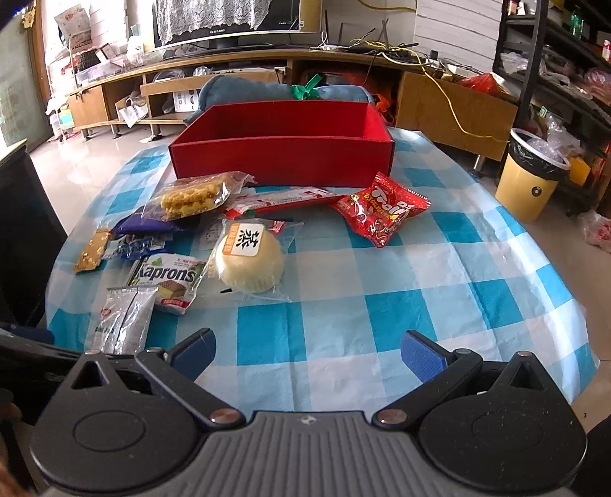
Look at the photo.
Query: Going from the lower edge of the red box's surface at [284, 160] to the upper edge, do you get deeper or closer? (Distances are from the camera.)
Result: closer
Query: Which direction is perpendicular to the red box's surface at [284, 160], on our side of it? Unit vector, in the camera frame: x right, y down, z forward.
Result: x=-0.04, y=0.69, z=-0.72
